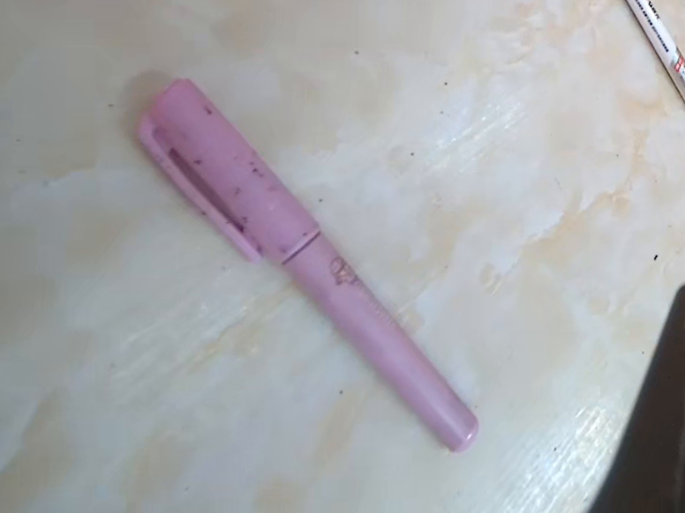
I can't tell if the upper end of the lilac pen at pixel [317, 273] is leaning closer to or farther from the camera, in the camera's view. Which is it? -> Closer to the camera
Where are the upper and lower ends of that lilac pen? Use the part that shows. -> [149, 96] and [475, 437]
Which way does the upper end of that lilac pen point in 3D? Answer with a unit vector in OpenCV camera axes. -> x=-0.67, y=-0.72, z=-0.15
